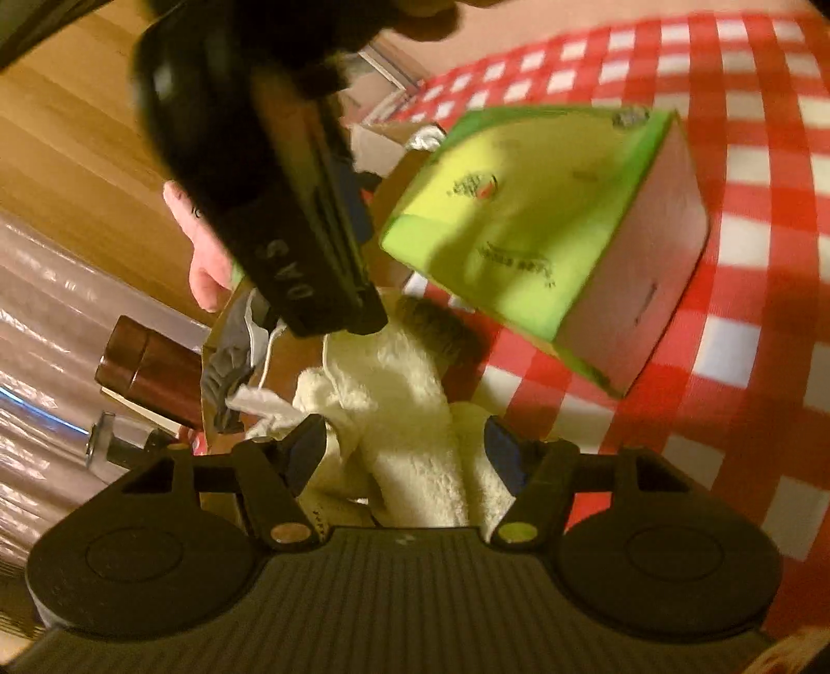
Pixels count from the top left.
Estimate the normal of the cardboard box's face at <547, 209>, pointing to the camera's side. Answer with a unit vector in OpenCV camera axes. x=-0.68, y=-0.37, z=-0.63
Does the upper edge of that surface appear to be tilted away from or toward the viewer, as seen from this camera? Away.
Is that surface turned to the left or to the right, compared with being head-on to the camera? Left.
